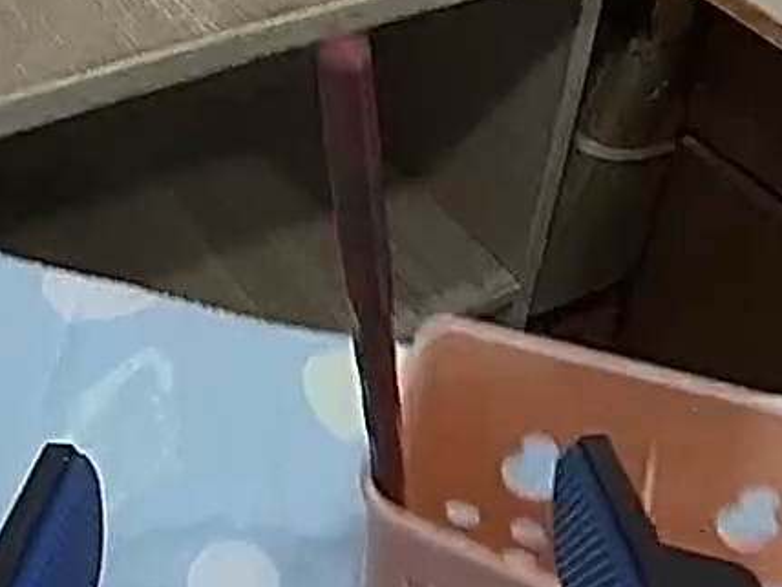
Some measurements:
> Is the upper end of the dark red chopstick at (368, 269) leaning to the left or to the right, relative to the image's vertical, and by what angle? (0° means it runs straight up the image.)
6 degrees left
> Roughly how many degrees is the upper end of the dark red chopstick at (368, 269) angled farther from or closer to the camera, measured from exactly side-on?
46 degrees closer
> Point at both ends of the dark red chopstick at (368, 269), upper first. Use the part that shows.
(343, 35) and (391, 502)
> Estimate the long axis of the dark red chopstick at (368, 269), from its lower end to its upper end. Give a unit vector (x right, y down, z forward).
(-0.06, -0.70, -0.71)
